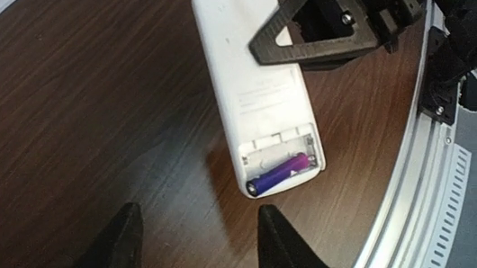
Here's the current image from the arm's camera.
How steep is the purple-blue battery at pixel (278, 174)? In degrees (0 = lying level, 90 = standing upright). 1 degree.
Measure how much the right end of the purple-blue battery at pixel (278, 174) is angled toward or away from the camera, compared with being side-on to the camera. Away from the camera by 19 degrees.
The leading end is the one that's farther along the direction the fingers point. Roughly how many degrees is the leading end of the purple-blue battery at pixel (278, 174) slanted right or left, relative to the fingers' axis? Right by 67 degrees.
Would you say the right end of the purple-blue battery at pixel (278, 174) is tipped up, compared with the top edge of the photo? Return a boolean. True
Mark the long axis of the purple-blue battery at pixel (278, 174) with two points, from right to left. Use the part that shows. (308, 156) and (247, 191)
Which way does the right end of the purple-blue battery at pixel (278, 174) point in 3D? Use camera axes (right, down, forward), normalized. x=0.86, y=-0.42, z=0.27
